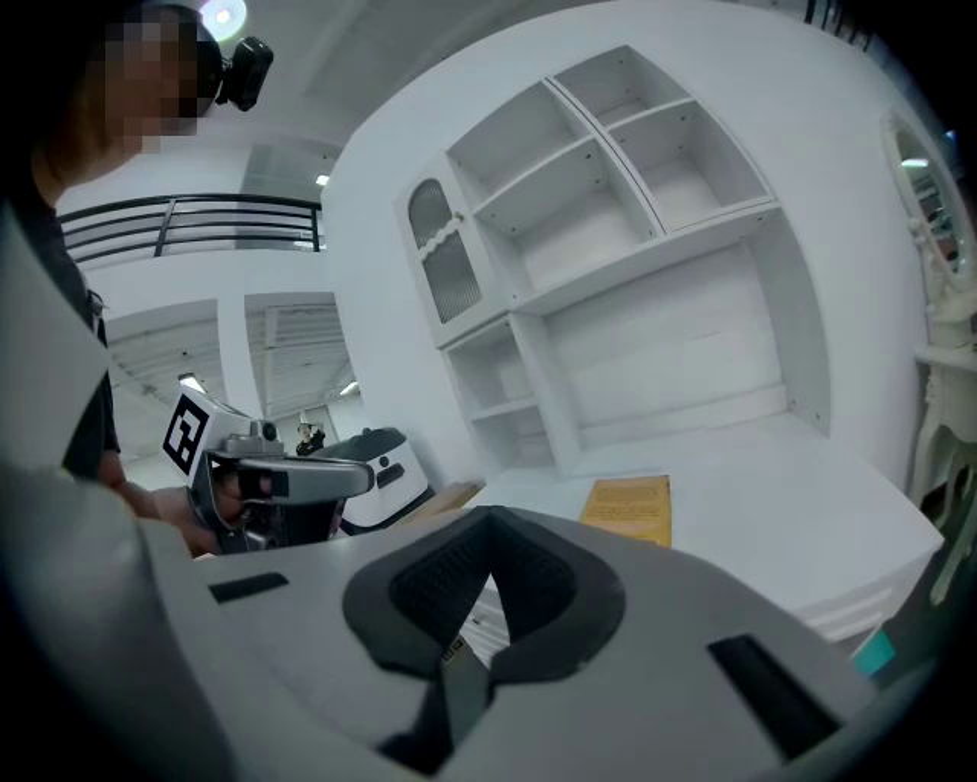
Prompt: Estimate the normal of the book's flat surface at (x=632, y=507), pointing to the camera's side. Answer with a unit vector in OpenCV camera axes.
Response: (-0.33, -0.94, -0.03)

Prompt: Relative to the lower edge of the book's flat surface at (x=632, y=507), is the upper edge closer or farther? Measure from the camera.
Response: Farther.

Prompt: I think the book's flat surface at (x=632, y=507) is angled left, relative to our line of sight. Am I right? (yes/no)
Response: Yes.

